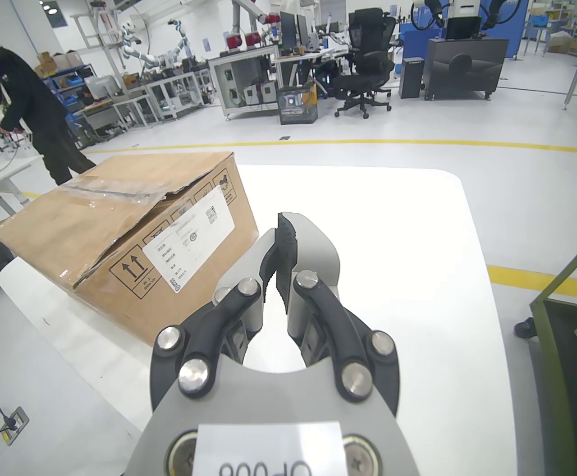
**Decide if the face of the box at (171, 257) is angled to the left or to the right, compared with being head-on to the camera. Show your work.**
Normal (right, down, forward): [0.91, 0.16, -0.38]
Result: right

